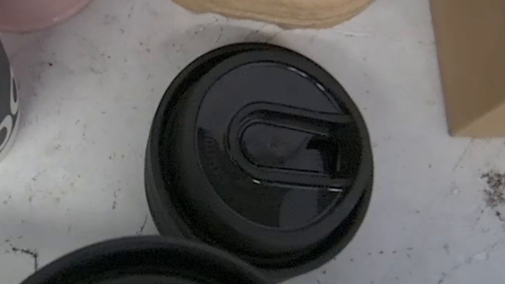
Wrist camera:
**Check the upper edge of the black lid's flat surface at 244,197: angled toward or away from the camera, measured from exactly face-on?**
Away

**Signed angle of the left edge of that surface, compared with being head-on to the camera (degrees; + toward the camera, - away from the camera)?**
18

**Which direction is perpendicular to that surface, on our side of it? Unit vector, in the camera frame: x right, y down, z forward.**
(0.32, -0.30, -0.90)

